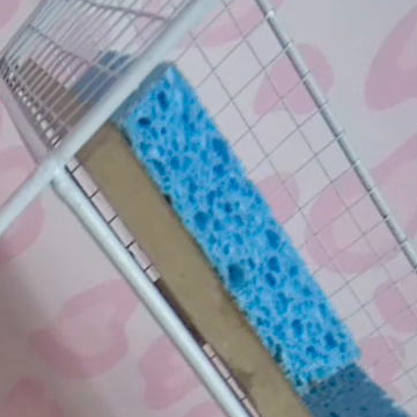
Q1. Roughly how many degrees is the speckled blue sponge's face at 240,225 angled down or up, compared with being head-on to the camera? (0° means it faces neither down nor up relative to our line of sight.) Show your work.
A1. Normal (right, down, forward): (0.29, 0.14, -0.95)
Result: Down by 10 deg

